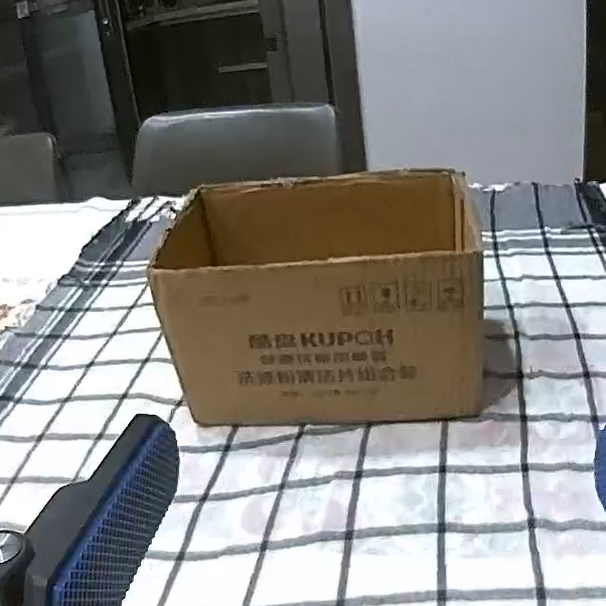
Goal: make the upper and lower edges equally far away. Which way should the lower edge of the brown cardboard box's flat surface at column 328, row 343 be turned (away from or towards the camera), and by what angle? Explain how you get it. Normal (right, down, forward): x=-0.12, y=0.57, z=-0.81
Result: Turn it towards the camera by 39 degrees.
